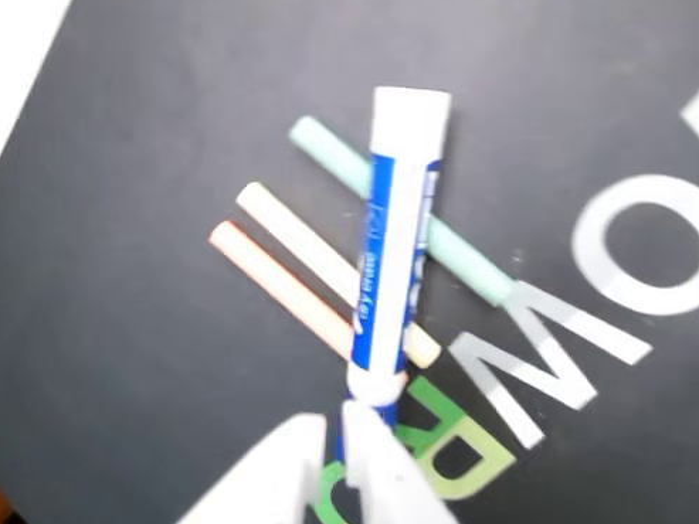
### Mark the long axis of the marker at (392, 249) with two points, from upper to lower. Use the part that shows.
(413, 89) and (370, 421)

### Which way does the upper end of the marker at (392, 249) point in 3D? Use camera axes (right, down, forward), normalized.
(0.11, -0.92, -0.37)

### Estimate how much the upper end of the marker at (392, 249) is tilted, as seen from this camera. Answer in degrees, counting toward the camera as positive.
22

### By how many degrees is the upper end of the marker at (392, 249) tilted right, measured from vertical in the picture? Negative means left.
7

